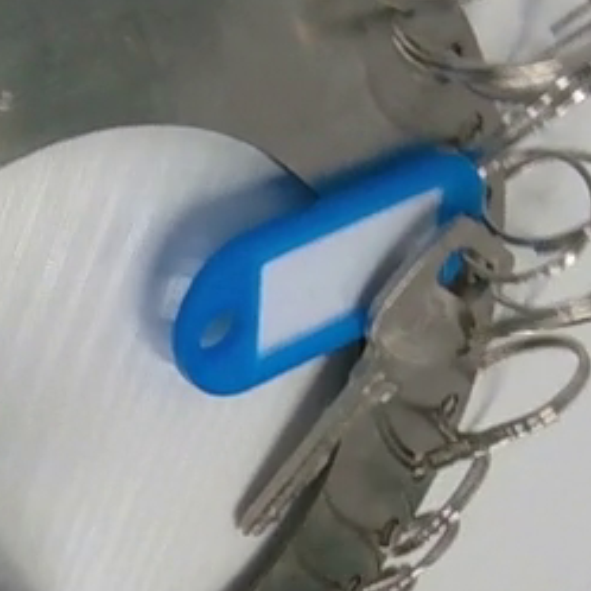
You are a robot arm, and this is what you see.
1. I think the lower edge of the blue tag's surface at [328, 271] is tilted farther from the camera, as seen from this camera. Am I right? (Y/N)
Y
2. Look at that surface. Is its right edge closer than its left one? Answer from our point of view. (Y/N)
N
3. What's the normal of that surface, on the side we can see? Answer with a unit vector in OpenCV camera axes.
x=0.67, y=0.37, z=-0.64
